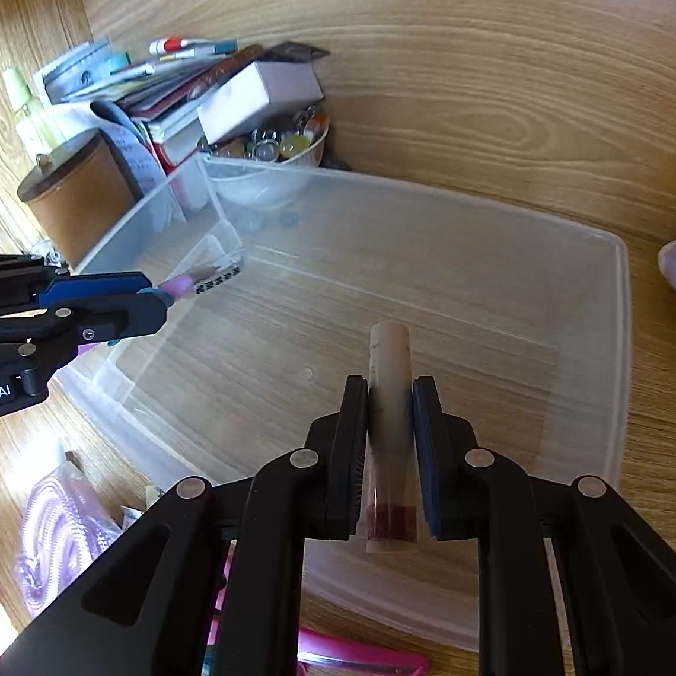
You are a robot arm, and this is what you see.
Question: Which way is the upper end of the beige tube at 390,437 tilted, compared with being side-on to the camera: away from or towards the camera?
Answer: away from the camera

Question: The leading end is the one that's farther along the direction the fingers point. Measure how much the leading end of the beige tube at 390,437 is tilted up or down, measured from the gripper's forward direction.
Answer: up by 33°

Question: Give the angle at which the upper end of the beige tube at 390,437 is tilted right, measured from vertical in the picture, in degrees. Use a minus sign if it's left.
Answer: -1

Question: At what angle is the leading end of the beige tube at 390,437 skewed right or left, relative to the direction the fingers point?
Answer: left by 1°

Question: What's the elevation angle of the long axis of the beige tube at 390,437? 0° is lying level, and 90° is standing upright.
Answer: 4°

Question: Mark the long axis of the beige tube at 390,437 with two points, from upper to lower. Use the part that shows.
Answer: 387,320 and 392,552

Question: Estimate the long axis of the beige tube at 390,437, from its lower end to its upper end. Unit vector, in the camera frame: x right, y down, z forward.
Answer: (0.06, -0.81, 0.59)

